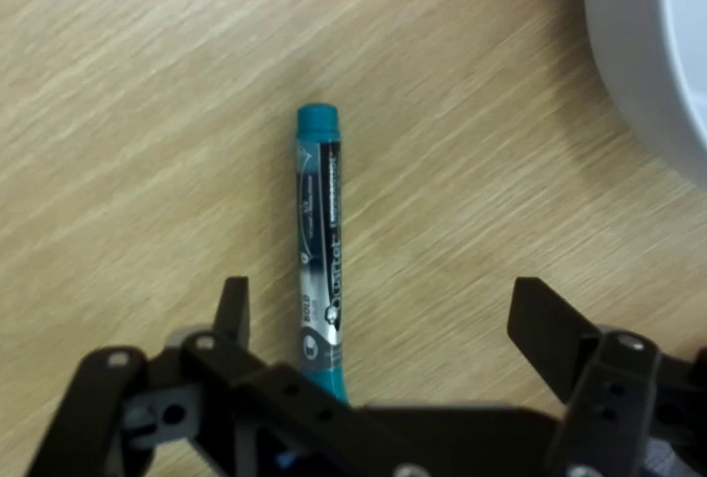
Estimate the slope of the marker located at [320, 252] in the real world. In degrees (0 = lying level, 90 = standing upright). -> 5 deg
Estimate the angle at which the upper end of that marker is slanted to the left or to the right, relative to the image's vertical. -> to the left by 1 deg
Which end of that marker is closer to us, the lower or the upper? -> the upper end
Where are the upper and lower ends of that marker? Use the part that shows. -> [317, 103] and [323, 402]
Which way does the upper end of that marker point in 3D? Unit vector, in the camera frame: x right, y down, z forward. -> [-0.01, -0.98, -0.20]
